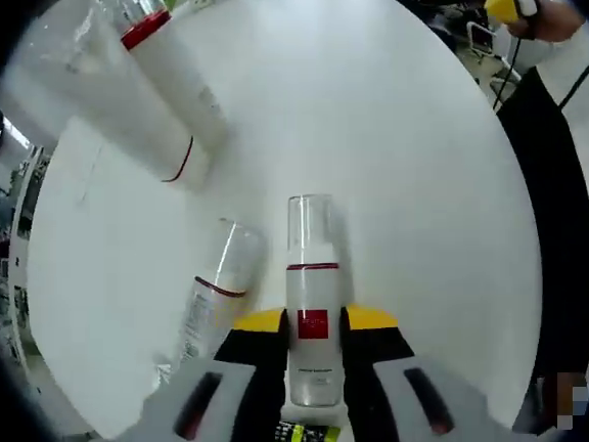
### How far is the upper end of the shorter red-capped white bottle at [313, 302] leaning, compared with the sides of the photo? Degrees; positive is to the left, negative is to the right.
1

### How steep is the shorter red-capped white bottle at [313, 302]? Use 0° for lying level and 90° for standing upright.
2°

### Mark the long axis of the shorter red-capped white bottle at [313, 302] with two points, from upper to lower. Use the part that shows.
[311, 195] and [315, 406]

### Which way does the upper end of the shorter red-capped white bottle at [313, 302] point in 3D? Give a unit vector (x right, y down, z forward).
[0.00, -0.97, 0.25]

